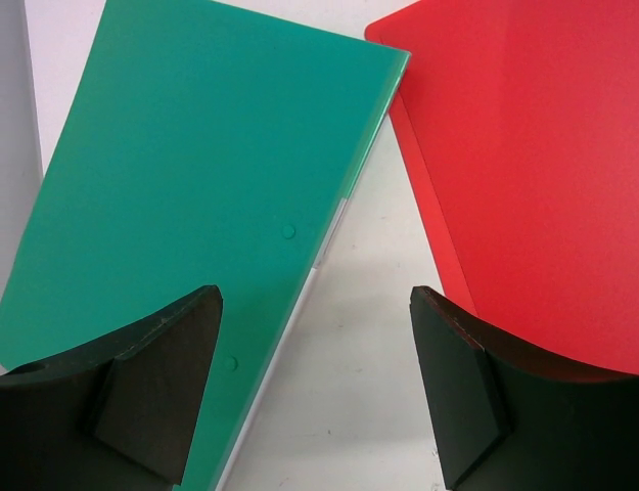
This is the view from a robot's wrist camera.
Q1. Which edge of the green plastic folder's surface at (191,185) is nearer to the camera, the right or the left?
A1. Right

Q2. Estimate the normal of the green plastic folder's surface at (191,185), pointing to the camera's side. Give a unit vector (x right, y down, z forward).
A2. [-0.34, -0.06, -0.94]

